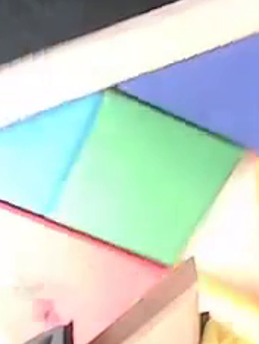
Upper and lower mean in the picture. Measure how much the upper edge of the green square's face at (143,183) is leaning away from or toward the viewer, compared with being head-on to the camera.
toward the viewer by 29 degrees

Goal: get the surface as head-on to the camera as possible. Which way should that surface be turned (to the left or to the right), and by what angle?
turn it to the right by 1 degree

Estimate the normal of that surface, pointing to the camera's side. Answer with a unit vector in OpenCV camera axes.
(-0.03, 0.48, -0.88)

